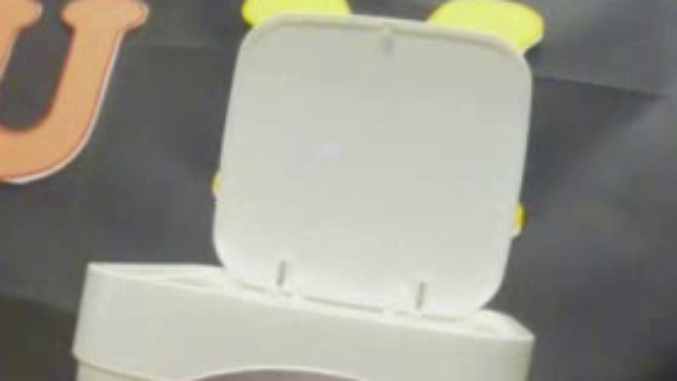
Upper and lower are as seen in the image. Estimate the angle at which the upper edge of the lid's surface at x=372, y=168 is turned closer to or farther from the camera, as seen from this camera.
5 degrees farther from the camera
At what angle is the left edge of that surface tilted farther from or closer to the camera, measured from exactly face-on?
7 degrees farther from the camera
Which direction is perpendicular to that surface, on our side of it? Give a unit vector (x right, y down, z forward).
x=-0.16, y=-0.05, z=-0.99
